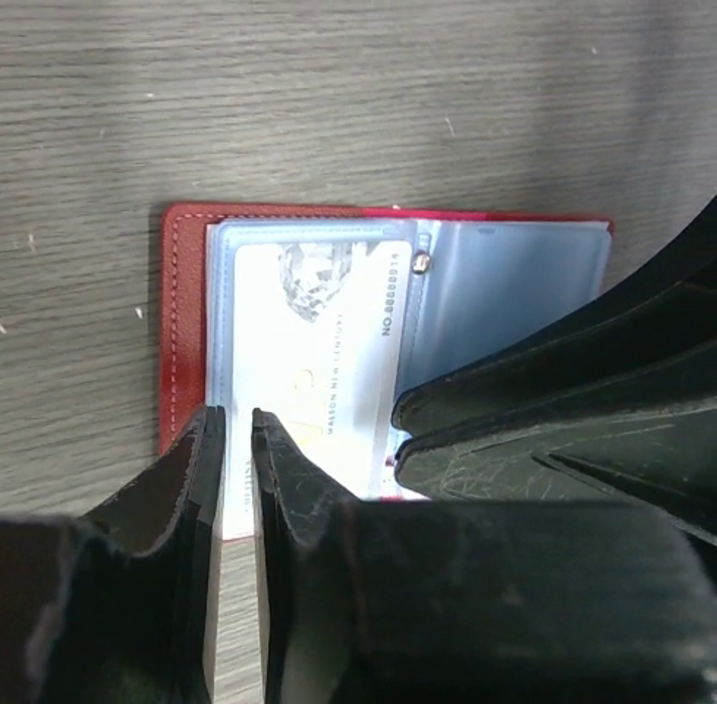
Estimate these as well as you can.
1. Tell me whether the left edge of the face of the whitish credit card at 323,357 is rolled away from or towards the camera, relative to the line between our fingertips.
towards
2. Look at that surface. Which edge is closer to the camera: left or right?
left
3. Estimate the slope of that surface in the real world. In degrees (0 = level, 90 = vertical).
2 degrees
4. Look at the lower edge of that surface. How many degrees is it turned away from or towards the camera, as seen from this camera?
away by 20 degrees
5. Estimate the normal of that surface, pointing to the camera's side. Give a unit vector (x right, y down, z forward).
(0.48, 0.30, -0.82)
